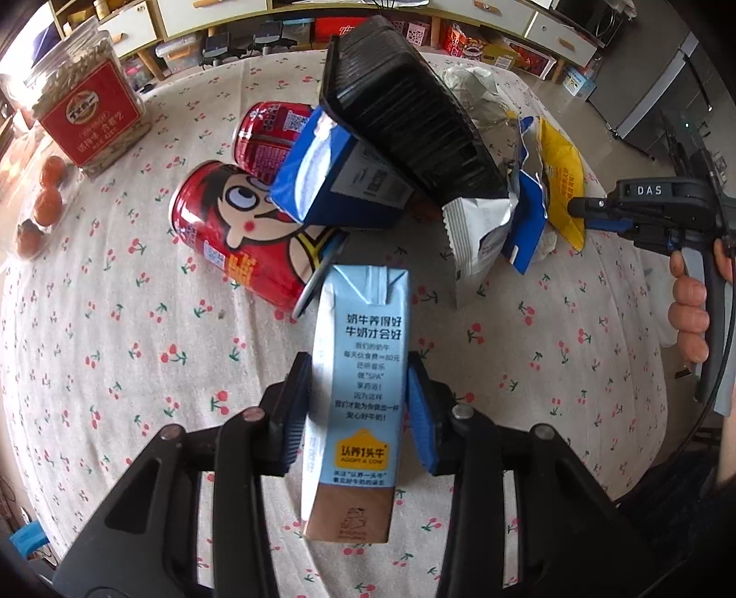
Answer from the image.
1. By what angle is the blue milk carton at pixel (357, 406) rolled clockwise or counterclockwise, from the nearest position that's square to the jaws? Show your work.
Ends: upper (366, 265); lower (347, 542)
Axis, lower to upper (right, down, forward): x=0.05, y=-0.94, z=0.33
Fingers: x=-0.05, y=-0.30, z=0.95
Result: 5° clockwise.
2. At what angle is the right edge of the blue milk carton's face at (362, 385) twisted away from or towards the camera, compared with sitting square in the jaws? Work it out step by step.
Normal (right, down, forward): x=0.10, y=-0.32, z=-0.94
Line between the fingertips: x=1.00, y=0.01, z=0.05
Result: 3° away from the camera.
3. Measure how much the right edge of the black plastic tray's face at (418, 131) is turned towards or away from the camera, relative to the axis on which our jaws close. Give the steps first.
Normal (right, down, forward): x=0.24, y=0.81, z=-0.53
Line between the fingertips: x=1.00, y=0.01, z=0.05
Result: 12° away from the camera.
